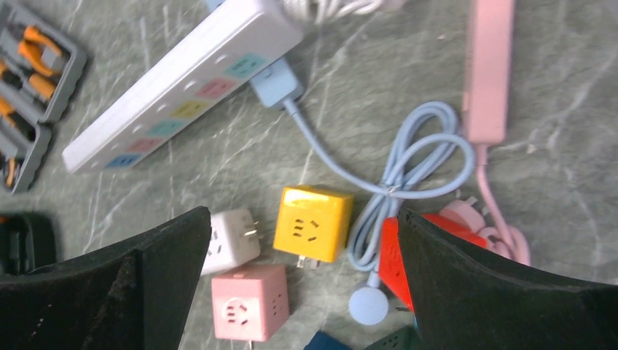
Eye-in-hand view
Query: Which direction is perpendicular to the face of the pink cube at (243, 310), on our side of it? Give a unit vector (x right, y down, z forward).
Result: [-0.32, -0.02, -0.95]
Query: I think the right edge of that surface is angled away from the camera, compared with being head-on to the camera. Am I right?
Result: no
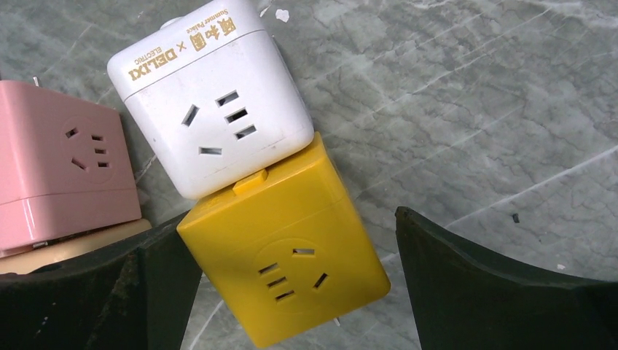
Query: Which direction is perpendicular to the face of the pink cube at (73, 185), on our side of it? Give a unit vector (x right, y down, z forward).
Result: [0.97, -0.25, -0.07]
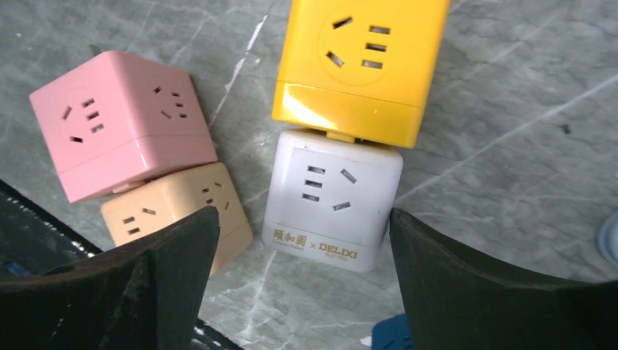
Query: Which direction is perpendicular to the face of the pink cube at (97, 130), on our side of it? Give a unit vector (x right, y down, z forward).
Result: [-0.25, 0.11, -0.96]
